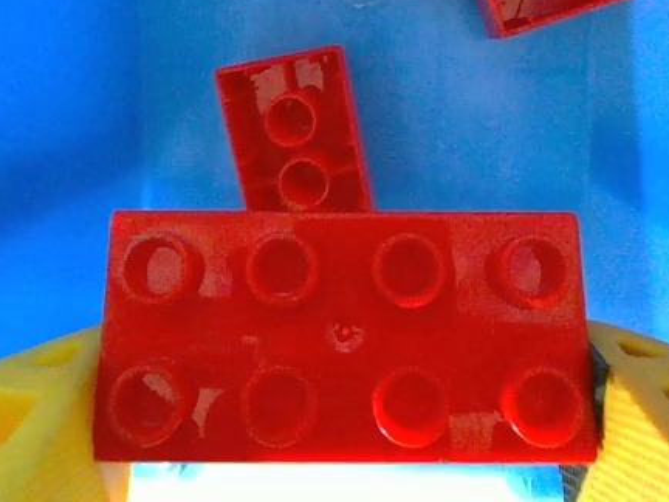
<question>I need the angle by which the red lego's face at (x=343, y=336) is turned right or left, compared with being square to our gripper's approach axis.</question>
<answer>Right by 2 degrees.</answer>
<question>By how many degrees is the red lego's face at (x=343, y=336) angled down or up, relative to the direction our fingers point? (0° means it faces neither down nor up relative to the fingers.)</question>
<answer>Up by 39 degrees.</answer>
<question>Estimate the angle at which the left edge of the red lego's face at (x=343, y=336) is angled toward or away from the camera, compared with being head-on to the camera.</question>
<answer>Toward by 1 degree.</answer>
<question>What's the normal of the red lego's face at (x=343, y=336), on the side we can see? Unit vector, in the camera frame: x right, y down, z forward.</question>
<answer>[0.01, -0.02, -1.00]</answer>
